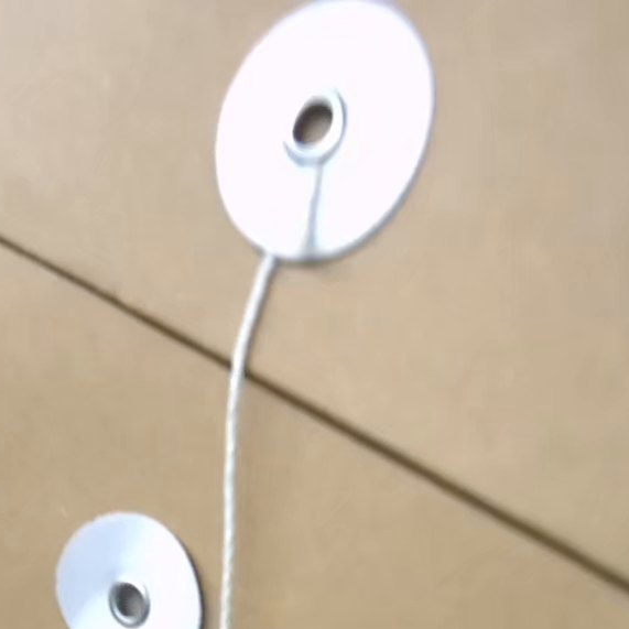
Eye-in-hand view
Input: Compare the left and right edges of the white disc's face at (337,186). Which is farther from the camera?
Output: The left edge
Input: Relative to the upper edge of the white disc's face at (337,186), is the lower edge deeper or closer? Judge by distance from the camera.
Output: Closer
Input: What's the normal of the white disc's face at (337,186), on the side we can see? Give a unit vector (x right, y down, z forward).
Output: x=-0.44, y=-0.19, z=-0.88
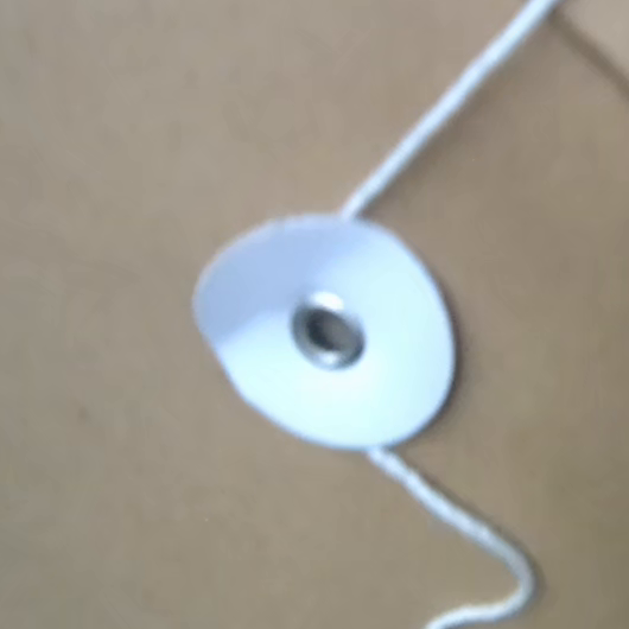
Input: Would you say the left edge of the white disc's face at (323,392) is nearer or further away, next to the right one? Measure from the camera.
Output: Further away
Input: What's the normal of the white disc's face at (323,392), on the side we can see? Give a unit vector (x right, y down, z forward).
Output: x=-0.49, y=0.41, z=-0.77
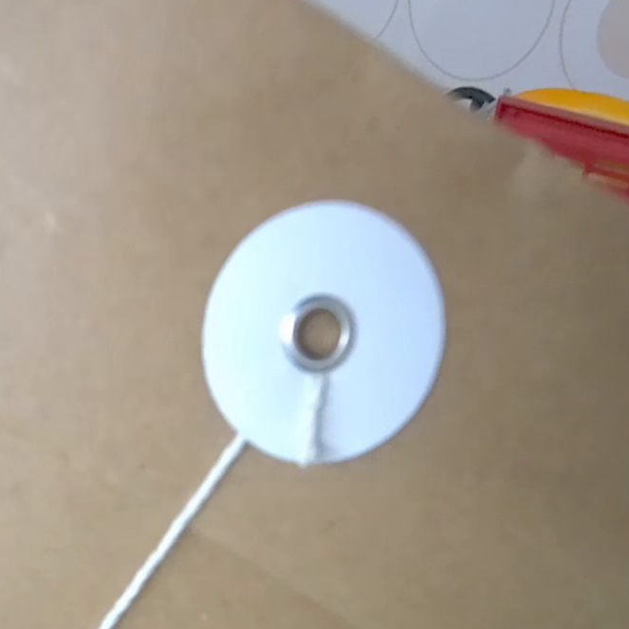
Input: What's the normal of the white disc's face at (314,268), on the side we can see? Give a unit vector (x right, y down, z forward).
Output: x=0.06, y=0.02, z=-1.00
